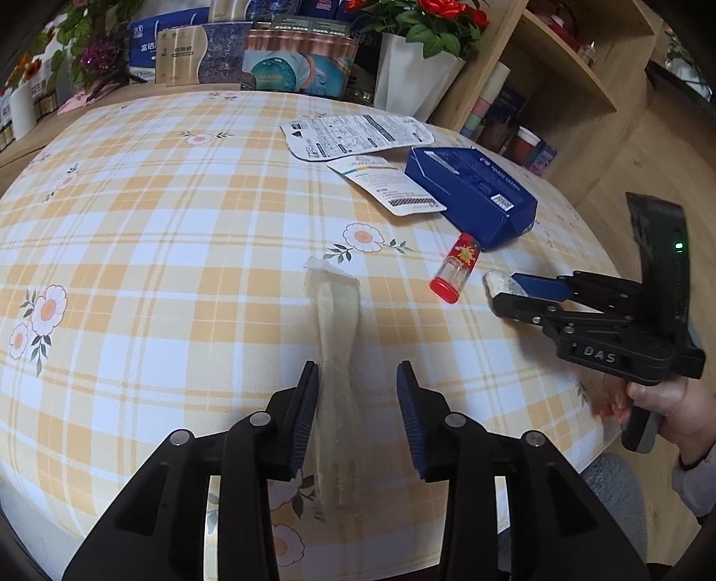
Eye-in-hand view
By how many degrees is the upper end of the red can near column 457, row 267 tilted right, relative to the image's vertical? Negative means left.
29
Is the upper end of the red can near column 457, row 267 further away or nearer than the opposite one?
further away
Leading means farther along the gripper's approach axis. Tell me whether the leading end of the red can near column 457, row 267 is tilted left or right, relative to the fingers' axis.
right
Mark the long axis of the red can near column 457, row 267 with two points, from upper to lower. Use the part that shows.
column 473, row 237 and column 440, row 298
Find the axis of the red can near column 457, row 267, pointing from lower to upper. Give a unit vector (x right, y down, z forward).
(0.55, -0.60, 0.58)
